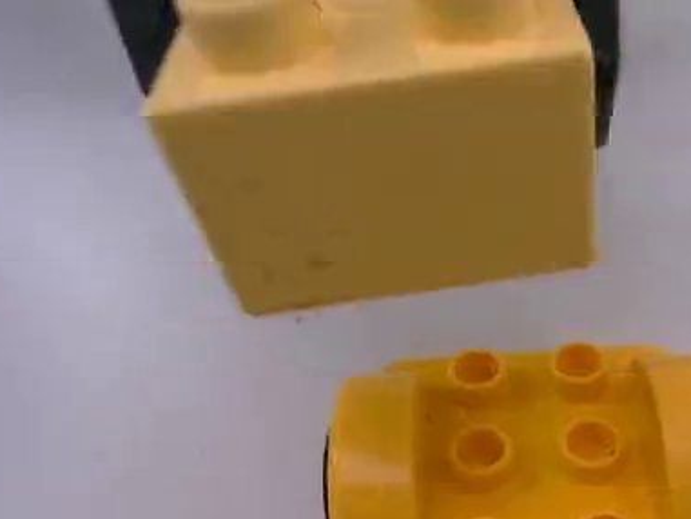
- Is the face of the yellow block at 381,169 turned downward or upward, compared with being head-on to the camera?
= Down.
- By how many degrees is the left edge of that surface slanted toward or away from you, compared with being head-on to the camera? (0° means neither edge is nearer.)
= 1 deg away.
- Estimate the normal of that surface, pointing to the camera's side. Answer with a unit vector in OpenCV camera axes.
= [-0.05, 0.53, -0.85]
